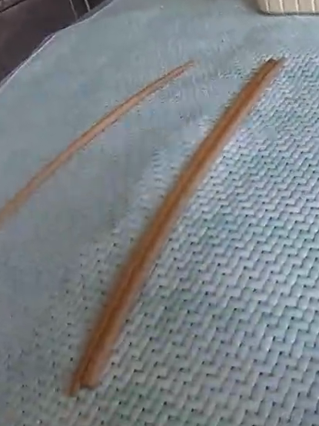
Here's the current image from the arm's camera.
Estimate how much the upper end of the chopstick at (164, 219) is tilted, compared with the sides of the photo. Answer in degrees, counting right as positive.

31

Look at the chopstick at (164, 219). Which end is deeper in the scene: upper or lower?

upper

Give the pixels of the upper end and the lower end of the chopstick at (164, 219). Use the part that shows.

(278, 57) and (77, 398)

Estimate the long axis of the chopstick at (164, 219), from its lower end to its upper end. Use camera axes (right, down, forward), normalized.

(0.43, -0.72, 0.54)

